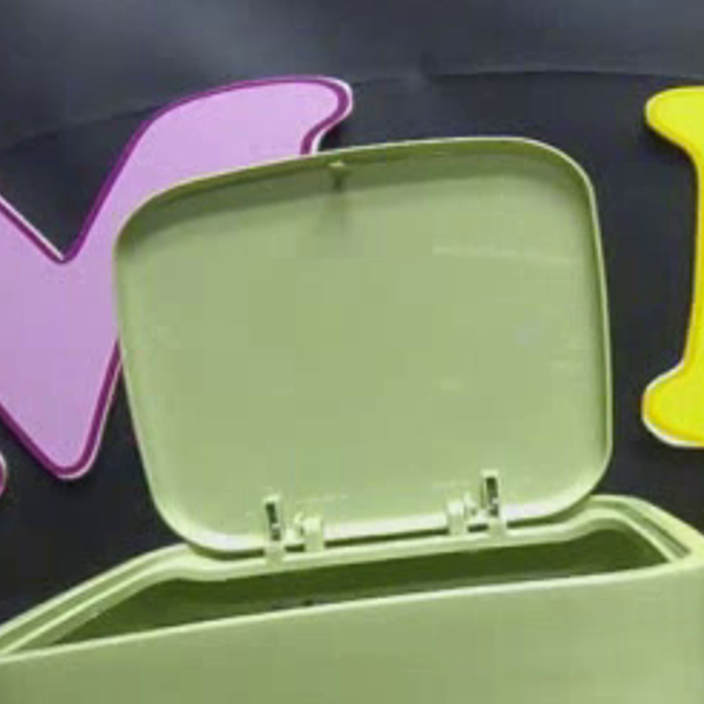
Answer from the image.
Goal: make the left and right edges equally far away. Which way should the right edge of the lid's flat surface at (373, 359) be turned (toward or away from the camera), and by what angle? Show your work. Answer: Normal (right, down, forward): [-0.14, -0.06, -0.99]
Result: Turn it 7° away from the camera
